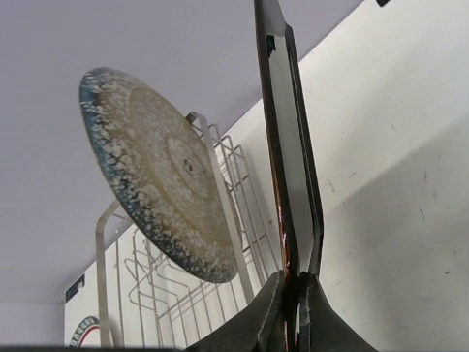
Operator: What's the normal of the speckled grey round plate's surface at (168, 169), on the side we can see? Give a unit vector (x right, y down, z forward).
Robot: (0.85, -0.46, -0.27)
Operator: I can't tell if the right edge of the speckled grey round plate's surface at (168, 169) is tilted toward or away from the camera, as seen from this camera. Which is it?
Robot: away from the camera
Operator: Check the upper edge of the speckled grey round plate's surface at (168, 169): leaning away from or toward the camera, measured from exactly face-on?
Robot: away from the camera
